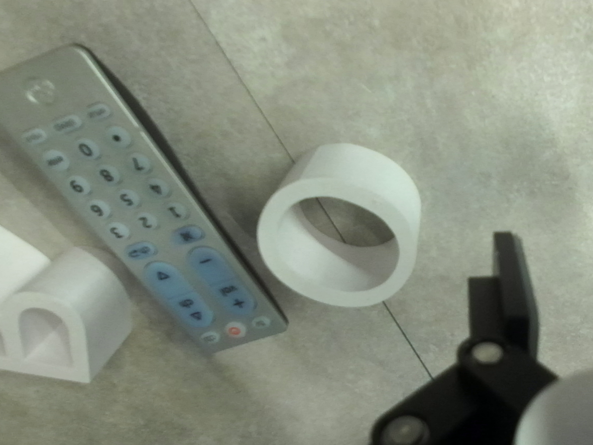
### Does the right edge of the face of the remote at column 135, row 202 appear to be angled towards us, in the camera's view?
yes

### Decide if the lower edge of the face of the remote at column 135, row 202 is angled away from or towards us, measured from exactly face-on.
away

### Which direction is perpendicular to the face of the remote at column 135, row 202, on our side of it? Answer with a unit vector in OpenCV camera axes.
x=-0.19, y=0.51, z=-0.84

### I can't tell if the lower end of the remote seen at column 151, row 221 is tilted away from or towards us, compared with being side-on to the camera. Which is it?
away

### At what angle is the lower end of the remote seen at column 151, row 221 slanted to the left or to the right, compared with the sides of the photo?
39° right

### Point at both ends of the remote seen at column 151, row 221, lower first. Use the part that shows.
column 255, row 351 and column 23, row 62

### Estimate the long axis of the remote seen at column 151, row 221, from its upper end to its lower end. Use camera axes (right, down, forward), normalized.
x=0.47, y=0.80, z=0.39

